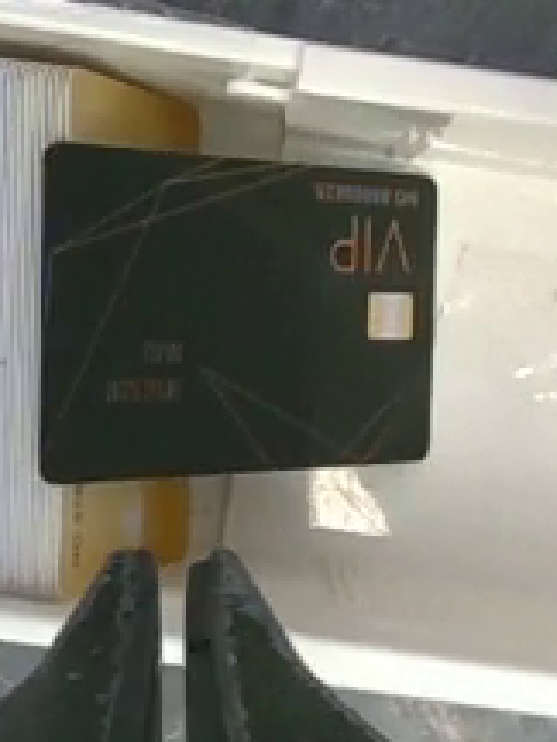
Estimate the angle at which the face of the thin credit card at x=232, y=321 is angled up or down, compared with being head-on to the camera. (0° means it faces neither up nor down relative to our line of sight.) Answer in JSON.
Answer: {"direction": "down", "degrees": 1}
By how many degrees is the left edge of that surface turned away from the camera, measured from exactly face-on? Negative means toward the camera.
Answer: -34
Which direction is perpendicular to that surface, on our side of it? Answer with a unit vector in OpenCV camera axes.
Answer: x=0.58, y=0.05, z=-0.81
